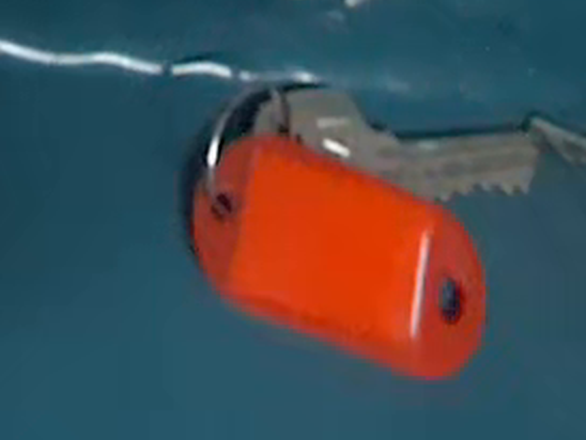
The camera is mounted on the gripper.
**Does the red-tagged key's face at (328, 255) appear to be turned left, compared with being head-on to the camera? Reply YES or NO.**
NO

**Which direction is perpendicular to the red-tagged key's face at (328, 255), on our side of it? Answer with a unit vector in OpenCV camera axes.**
(0.46, 0.00, -0.89)

